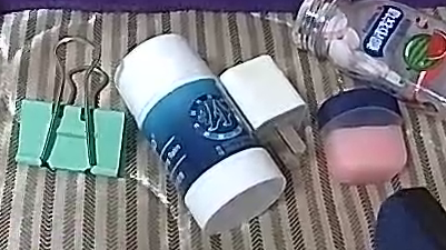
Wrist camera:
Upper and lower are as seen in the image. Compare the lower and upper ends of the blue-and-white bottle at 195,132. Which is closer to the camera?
Lower

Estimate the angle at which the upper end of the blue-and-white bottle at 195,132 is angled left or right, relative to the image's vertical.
29 degrees left

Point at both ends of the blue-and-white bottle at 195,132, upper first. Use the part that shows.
144,41 and 245,222

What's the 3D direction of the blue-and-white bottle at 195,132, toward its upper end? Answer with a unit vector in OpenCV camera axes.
[-0.47, -0.79, 0.39]

